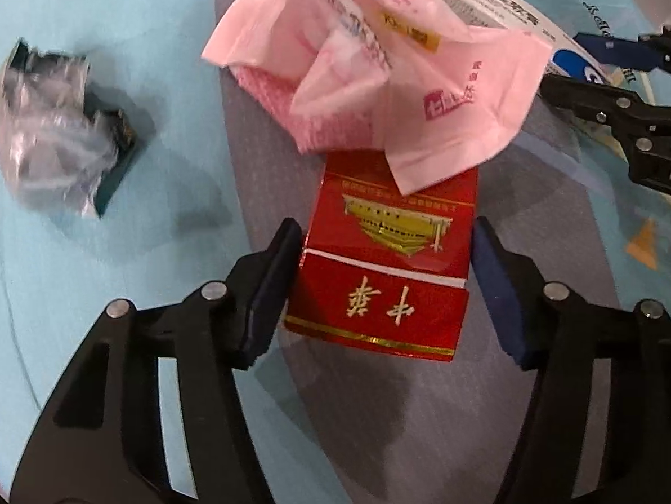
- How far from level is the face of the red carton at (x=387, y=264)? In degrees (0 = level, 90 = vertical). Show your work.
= Normal (right, down, forward): [-0.05, -0.16, -0.99]
Up: [0.12, -0.06, -0.99]
Result: 11°
